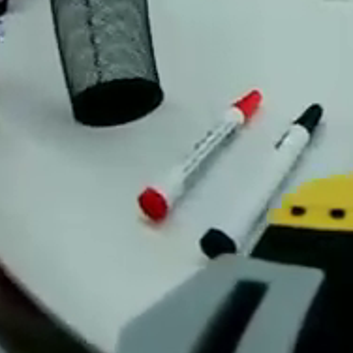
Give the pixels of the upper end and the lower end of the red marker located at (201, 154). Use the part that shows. (259, 92) and (146, 215)
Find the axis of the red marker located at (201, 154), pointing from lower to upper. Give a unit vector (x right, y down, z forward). x=0.55, y=-0.57, z=0.60
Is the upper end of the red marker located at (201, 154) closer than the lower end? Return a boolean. false
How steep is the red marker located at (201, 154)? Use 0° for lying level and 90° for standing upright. 0 degrees
